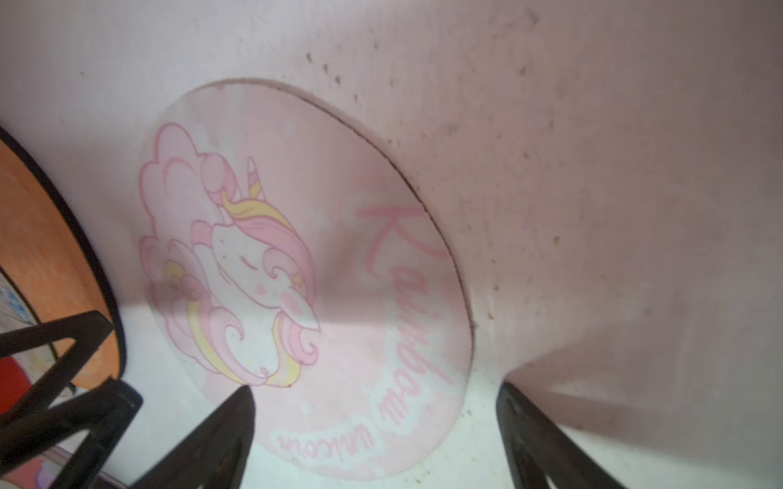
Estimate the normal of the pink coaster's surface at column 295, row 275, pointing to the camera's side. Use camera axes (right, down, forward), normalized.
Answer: (-0.34, 0.33, -0.88)
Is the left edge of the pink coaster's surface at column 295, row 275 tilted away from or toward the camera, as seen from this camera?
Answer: Away
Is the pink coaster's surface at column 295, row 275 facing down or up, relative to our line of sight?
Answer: Down
